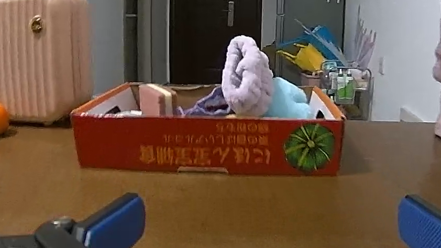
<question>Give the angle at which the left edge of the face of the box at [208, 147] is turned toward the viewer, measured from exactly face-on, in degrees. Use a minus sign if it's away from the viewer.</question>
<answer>-7</answer>
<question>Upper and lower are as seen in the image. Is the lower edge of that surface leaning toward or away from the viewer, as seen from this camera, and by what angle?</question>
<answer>Away by 21 degrees</answer>
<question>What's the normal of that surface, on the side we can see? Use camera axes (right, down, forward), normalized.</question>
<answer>[-0.09, 0.31, -0.95]</answer>
